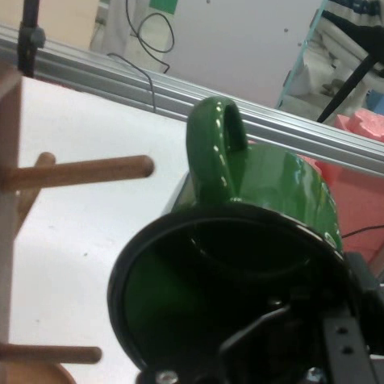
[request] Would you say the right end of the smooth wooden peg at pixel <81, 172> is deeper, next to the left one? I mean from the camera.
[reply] no
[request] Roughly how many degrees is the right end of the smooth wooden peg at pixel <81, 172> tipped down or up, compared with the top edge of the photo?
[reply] up by 7 degrees
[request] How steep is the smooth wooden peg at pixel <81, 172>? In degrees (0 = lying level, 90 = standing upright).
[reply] 33 degrees
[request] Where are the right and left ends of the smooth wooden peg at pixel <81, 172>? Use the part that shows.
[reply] <153, 163> and <0, 183>
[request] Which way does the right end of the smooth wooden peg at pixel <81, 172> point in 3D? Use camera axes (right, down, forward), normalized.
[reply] (0.98, -0.12, -0.18)
